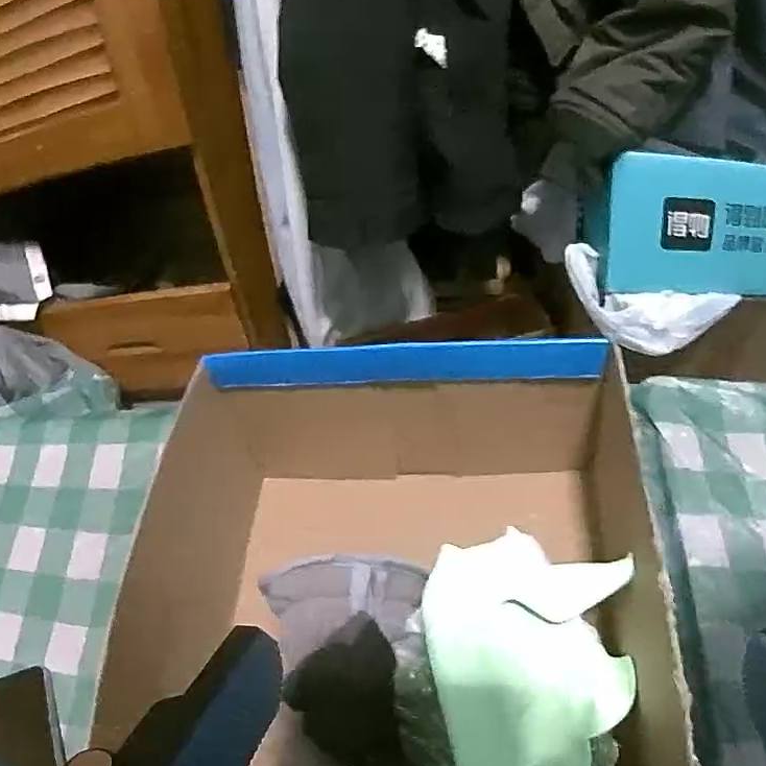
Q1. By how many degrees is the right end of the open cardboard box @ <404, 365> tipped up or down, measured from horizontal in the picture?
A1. 3° up

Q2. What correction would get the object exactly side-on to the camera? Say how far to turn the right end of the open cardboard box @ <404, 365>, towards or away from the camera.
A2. turn it 12° away from the camera

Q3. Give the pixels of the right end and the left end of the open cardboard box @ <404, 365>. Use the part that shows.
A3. <607, 359> and <202, 377>

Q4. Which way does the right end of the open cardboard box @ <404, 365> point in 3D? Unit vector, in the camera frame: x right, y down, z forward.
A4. x=0.97, y=-0.04, z=-0.22

